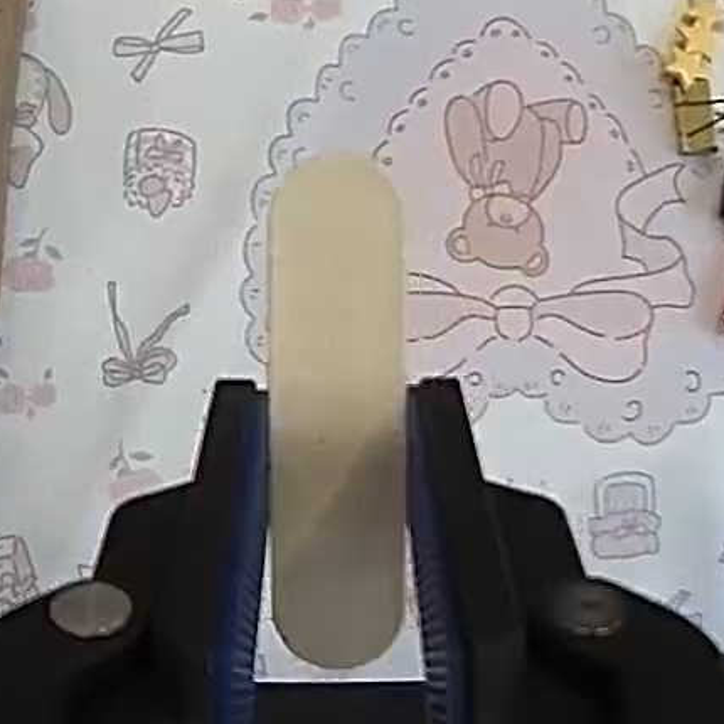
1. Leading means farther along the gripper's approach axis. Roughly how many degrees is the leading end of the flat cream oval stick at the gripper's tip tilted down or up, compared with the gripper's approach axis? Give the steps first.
Ends: upper (337, 152); lower (339, 670)
Axis, lower to upper (right, down, forward): (0.00, -1.00, -0.08)
Fingers: (-0.04, -0.46, 0.89)
Result: 67 deg up
